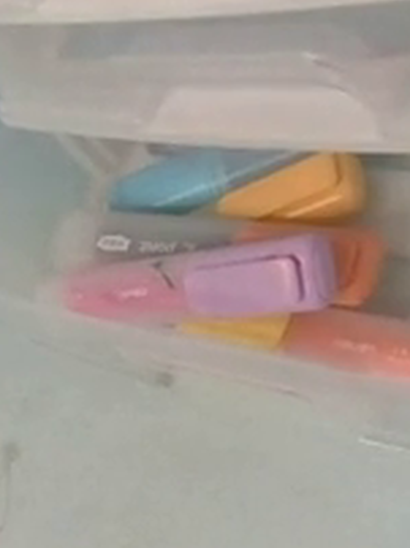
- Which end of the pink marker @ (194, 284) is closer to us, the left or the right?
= right
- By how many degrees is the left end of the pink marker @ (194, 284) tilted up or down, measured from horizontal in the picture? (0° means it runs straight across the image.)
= down by 5°
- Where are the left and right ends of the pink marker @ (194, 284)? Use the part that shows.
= (63, 295) and (335, 273)
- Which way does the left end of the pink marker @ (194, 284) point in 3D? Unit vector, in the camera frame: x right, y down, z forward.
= [-0.78, 0.04, 0.63]
